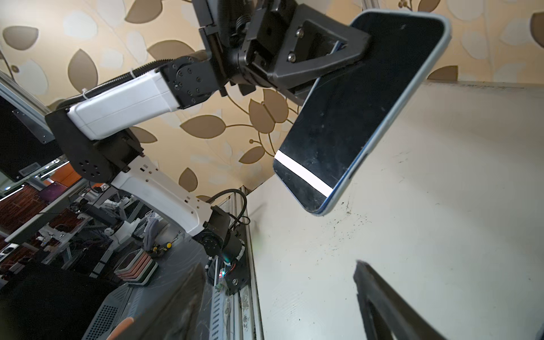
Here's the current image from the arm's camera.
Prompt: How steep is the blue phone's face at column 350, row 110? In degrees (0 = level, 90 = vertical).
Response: 37 deg

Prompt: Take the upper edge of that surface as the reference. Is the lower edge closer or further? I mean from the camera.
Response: closer

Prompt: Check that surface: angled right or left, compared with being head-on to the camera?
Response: left

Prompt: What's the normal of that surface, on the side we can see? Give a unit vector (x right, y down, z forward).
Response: x=-0.67, y=-0.13, z=-0.73

